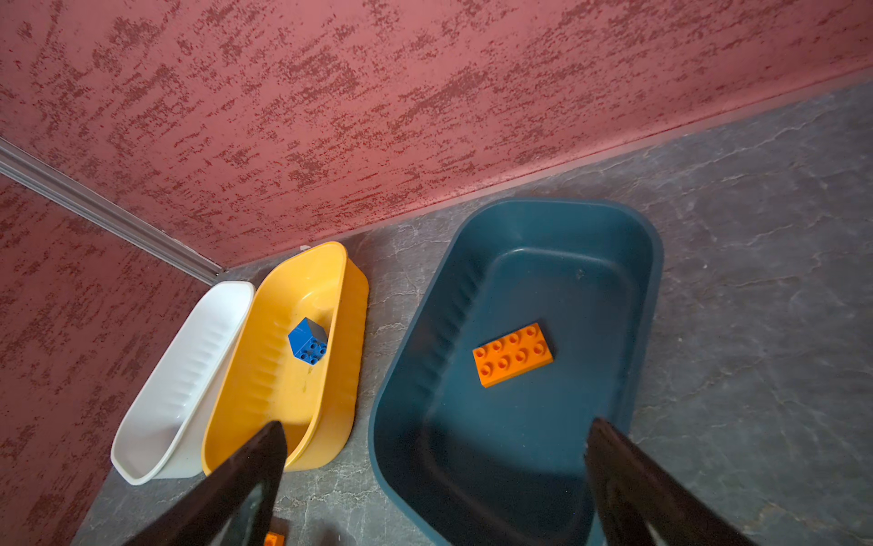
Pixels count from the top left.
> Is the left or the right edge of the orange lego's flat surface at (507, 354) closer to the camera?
Right
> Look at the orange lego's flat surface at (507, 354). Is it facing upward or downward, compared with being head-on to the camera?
Up
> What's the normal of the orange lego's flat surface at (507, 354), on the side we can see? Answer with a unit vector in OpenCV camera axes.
(-0.46, -0.48, -0.75)
